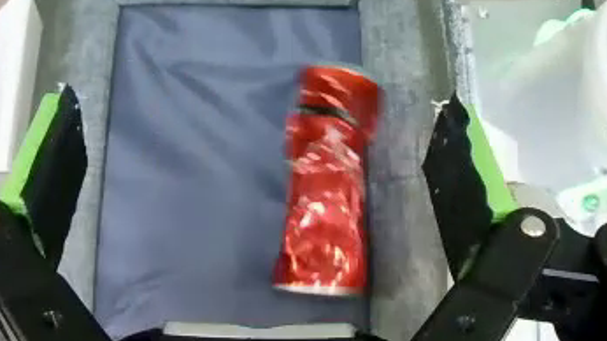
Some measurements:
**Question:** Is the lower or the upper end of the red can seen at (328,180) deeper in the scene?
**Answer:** the upper end

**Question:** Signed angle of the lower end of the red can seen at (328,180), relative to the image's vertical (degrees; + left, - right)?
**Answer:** 5

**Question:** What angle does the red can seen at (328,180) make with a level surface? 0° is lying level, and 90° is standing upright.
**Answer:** 5°

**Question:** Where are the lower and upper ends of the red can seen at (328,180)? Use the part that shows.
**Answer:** (317,294) and (336,66)

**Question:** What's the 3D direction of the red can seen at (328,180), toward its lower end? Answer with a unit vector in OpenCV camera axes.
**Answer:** x=-0.08, y=0.96, z=-0.25

